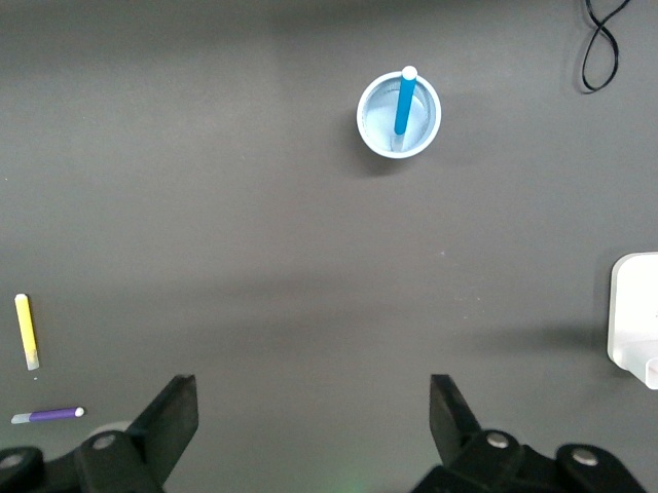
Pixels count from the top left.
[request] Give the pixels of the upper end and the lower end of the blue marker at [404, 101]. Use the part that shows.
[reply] [411, 66] and [399, 135]
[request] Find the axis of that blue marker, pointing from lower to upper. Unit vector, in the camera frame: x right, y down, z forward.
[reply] [-0.06, -0.33, -0.94]
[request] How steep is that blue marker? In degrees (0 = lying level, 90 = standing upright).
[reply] 57°
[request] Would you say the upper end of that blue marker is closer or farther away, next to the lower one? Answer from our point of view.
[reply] closer
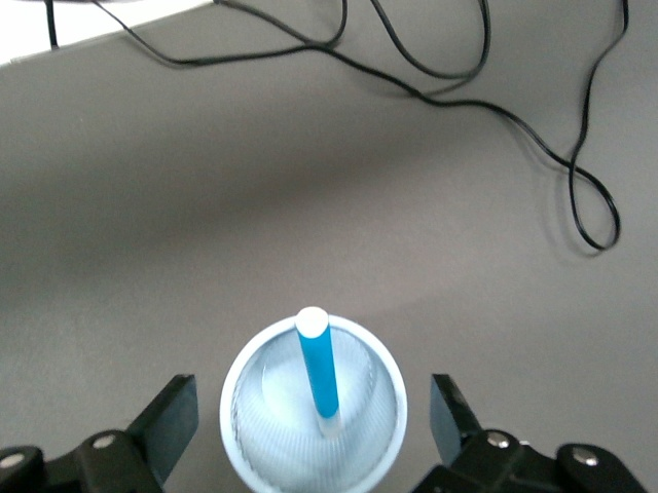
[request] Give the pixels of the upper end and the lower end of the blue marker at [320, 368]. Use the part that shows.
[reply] [309, 307] and [332, 434]
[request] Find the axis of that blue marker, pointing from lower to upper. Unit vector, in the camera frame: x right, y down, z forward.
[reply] [-0.07, -0.71, -0.70]
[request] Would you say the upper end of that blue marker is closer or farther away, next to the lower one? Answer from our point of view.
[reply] closer
